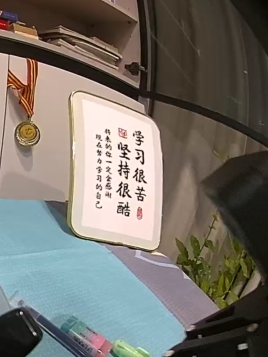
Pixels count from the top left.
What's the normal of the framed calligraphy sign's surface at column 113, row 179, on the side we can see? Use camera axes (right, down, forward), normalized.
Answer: x=0.61, y=-0.16, z=-0.78
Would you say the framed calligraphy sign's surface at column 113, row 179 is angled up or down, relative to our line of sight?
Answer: up
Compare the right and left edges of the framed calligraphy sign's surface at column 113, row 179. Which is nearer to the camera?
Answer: left
